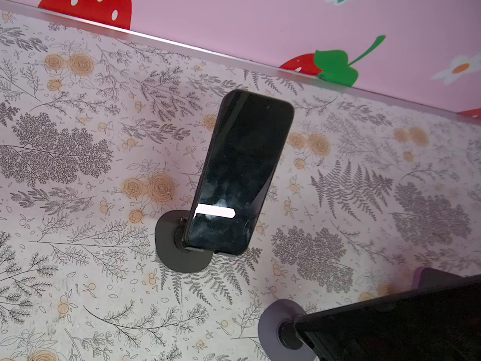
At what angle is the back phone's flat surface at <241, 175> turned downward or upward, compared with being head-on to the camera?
7 deg down
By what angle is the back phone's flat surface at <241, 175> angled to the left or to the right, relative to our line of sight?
28 deg right
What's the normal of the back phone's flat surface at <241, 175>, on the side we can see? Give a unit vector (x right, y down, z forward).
(0.46, 0.12, -0.88)
